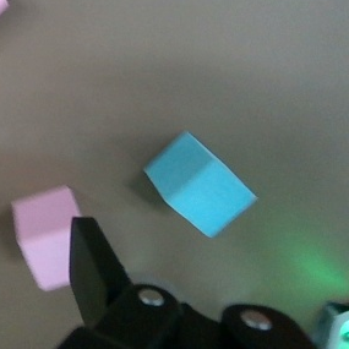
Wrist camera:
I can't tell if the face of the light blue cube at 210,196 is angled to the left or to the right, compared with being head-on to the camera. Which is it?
Right.
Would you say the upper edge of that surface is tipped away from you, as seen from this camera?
No.
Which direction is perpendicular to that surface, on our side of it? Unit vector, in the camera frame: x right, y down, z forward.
(0.36, 0.49, -0.79)
